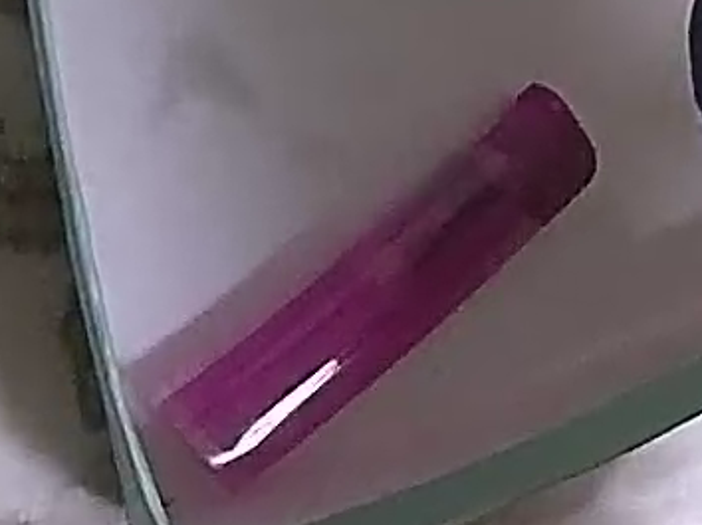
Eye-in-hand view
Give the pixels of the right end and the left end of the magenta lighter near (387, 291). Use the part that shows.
(574, 107) and (186, 461)
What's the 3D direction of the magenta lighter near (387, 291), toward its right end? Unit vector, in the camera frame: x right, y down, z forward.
[0.72, -0.67, 0.19]
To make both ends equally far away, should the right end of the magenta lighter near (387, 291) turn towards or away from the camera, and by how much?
turn it 12° towards the camera
